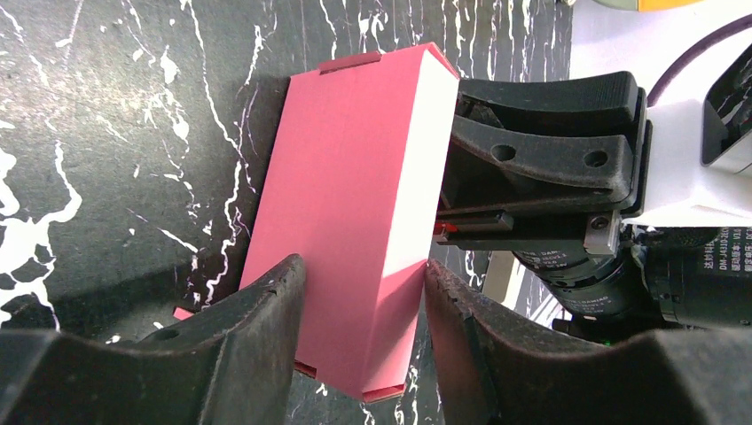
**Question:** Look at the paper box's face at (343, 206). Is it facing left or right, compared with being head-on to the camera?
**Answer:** Left.

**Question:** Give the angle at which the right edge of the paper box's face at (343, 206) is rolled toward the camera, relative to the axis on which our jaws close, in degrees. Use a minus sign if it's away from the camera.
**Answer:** 36

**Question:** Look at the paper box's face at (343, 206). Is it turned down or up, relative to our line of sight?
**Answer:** Up.

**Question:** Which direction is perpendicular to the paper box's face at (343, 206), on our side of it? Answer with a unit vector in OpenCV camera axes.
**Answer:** [-0.57, -0.23, -0.79]

